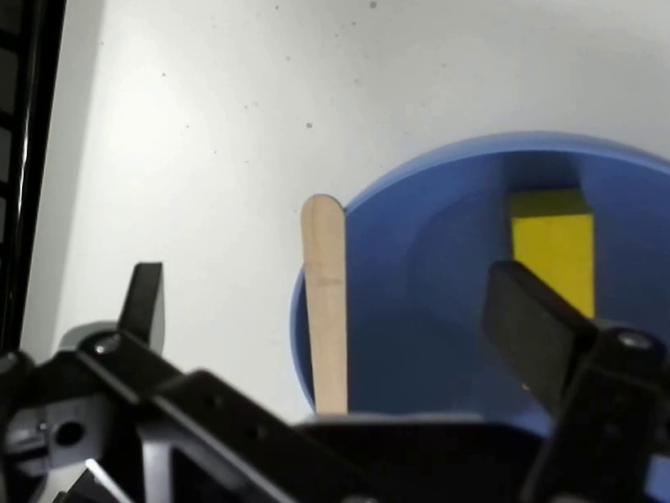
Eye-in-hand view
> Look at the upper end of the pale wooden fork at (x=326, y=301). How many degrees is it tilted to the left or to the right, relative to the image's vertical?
Left by 3 degrees.
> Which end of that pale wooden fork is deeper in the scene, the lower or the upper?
Lower.
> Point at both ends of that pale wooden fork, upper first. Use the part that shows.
(x=321, y=194) and (x=331, y=415)
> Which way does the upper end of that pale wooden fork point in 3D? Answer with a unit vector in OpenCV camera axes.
[-0.03, -0.88, -0.48]
